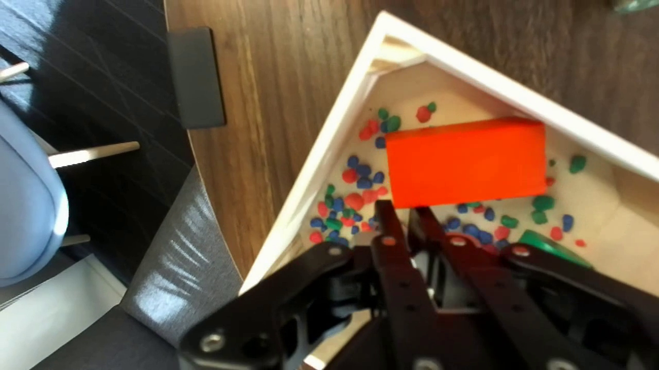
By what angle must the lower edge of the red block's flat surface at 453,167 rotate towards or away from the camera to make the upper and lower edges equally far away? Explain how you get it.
Normal (right, down, forward): [-0.15, 0.23, -0.96]
Result: Turn it towards the camera by 11°.
